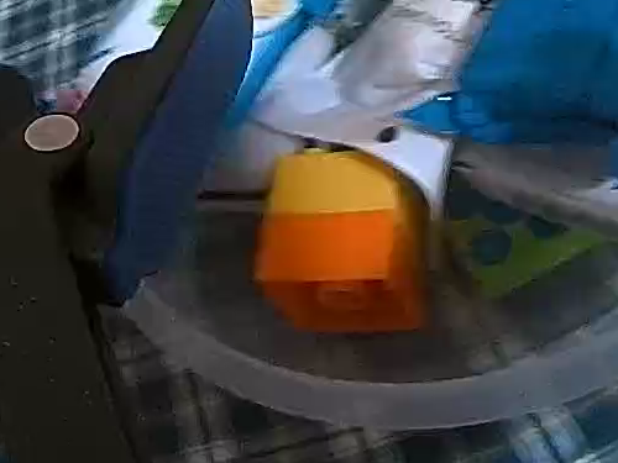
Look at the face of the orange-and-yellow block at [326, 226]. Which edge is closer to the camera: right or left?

Right

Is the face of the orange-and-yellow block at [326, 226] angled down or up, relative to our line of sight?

Up

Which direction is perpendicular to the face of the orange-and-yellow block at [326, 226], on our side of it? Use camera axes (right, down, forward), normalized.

(-0.34, -0.46, -0.82)

